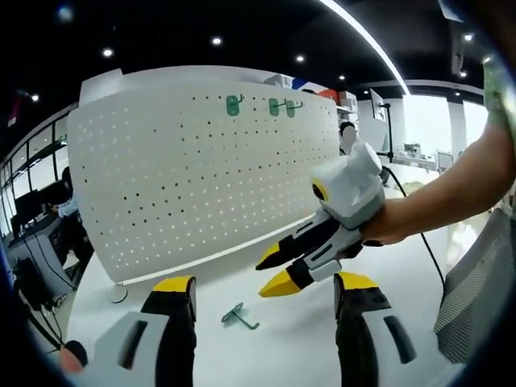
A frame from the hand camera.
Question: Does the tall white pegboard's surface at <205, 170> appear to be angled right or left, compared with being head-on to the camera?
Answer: Right.

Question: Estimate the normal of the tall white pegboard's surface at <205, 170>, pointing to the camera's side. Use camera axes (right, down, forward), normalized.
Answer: (0.52, 0.20, -0.83)

